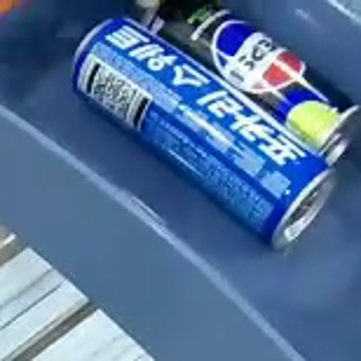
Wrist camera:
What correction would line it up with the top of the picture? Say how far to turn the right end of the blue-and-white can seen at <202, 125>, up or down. Turn it up by 39°.
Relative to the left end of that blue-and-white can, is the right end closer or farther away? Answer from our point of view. Closer.
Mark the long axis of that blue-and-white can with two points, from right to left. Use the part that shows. <312, 221> and <85, 38>
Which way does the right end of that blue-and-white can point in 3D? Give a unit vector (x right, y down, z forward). [0.73, 0.63, -0.27]
